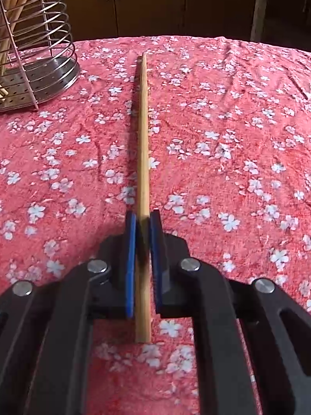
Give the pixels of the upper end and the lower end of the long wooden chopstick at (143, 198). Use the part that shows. (143, 53) and (142, 342)
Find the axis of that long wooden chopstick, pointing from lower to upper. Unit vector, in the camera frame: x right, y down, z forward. [-0.02, -0.88, 0.48]
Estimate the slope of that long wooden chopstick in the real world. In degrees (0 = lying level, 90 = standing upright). 0 deg
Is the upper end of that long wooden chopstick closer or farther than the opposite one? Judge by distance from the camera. farther
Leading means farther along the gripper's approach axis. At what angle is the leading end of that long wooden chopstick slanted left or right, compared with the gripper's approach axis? 0 deg
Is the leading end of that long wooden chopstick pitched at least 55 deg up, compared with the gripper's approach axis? no
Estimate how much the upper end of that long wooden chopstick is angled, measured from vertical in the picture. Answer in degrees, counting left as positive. 0
